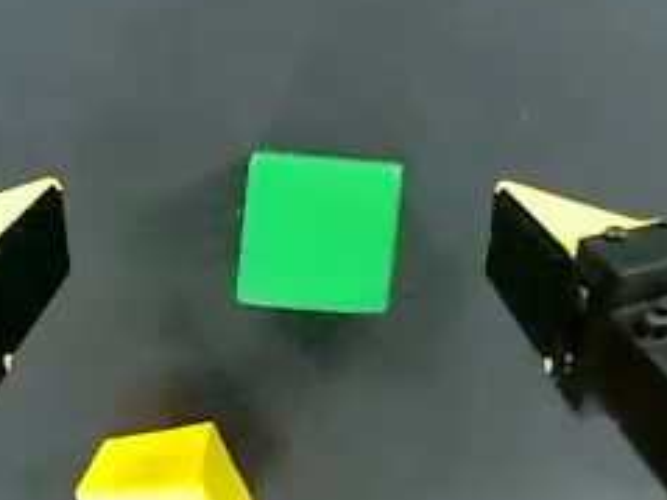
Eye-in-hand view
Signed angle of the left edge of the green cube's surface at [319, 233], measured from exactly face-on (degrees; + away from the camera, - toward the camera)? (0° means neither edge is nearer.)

-4

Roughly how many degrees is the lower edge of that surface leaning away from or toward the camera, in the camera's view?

9° away

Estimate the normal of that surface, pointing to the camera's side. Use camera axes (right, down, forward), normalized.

[0.10, 0.19, -0.98]

